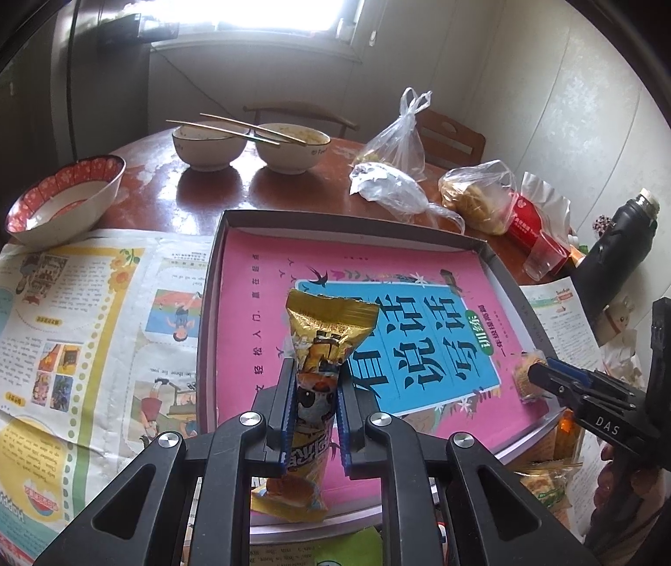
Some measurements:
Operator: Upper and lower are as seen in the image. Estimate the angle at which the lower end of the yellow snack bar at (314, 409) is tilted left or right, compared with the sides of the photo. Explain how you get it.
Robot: Ends: lower (296, 521); upper (331, 295)
Result: left by 9°
